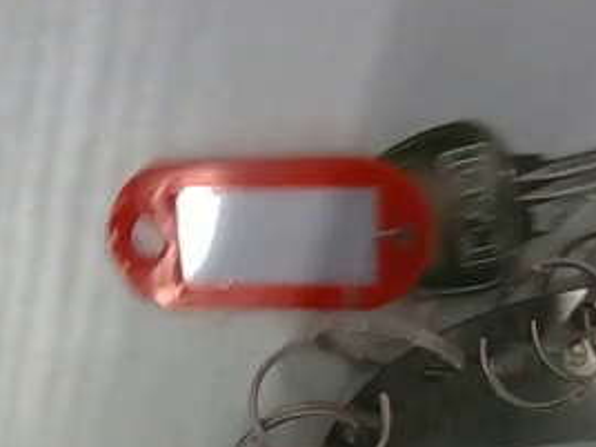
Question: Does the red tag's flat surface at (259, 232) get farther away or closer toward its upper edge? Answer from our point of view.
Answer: closer

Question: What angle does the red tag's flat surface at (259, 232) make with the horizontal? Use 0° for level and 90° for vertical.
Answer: 1°

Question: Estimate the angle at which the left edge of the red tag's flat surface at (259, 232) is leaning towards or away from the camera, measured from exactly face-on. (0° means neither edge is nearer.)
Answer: away by 8°

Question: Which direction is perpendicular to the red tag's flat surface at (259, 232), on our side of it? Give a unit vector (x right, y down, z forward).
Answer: (-0.09, 0.20, -0.98)

